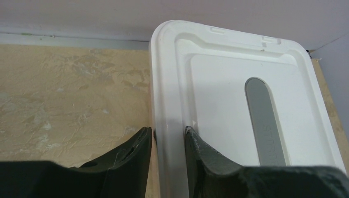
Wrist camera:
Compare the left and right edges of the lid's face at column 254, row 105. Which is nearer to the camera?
left
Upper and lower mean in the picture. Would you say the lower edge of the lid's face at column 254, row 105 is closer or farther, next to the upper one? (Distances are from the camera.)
closer
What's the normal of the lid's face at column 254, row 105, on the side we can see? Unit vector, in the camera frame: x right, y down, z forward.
[0.30, -0.32, -0.90]
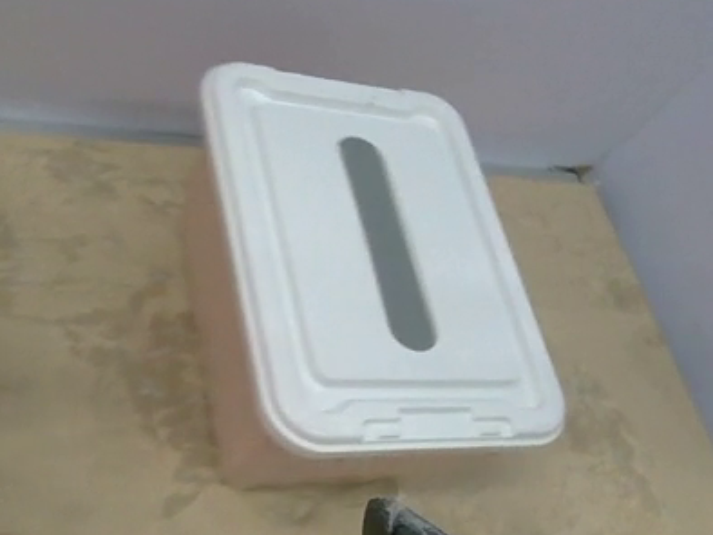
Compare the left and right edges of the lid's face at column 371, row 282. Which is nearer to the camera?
left
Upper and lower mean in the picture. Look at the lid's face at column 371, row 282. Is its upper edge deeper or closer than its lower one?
deeper
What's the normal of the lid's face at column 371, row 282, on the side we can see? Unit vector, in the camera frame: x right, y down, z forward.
[0.46, -0.54, -0.71]
